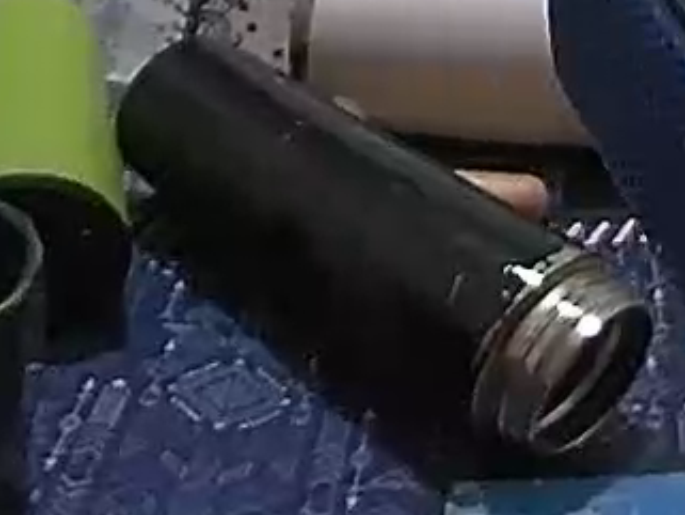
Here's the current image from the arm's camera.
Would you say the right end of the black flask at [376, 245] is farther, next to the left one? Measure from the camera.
No.
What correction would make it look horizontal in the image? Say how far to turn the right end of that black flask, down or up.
Turn it up by 34 degrees.
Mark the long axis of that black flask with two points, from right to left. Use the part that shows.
[621, 400] and [135, 78]
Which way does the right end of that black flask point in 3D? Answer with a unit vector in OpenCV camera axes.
x=0.65, y=0.48, z=-0.58
